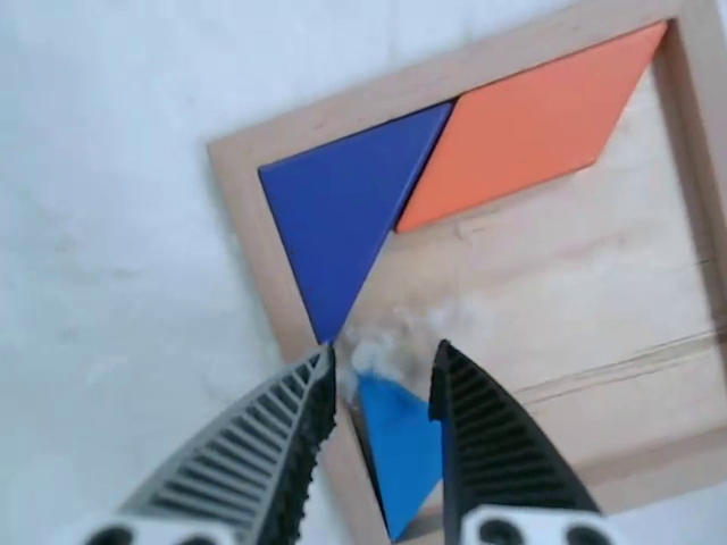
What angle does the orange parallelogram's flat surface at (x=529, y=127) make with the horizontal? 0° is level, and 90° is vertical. 4 degrees
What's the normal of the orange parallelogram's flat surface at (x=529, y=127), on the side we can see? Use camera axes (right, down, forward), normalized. x=0.07, y=0.22, z=-0.97
